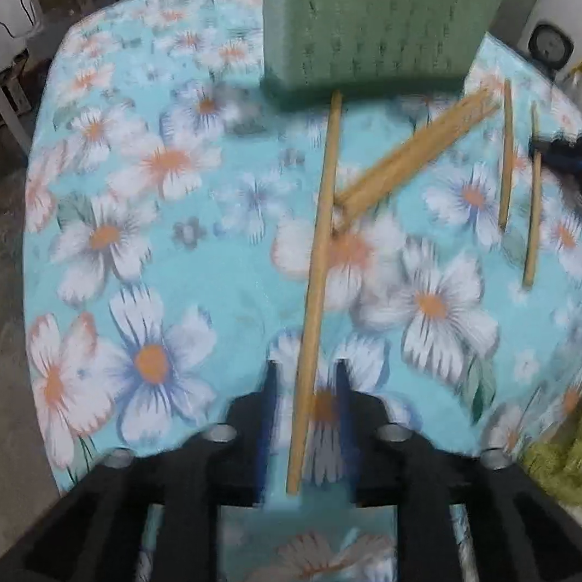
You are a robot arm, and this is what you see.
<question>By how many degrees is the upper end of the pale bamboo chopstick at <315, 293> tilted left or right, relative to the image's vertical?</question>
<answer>right by 7 degrees</answer>
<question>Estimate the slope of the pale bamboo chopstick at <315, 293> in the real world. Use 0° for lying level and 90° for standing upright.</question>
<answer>0 degrees</answer>
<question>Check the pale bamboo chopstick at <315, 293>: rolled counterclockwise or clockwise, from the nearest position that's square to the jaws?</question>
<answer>clockwise</answer>
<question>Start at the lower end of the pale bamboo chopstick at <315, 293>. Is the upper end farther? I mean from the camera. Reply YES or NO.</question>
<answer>YES</answer>
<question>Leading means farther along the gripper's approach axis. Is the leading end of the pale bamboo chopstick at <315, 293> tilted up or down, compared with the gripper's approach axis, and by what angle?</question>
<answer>up by 51 degrees</answer>
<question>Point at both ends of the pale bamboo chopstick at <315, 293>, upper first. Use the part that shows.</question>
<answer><337, 91> and <291, 494></answer>
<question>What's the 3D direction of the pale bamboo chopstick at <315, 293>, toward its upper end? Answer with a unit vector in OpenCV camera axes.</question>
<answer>[0.13, -0.91, 0.39]</answer>
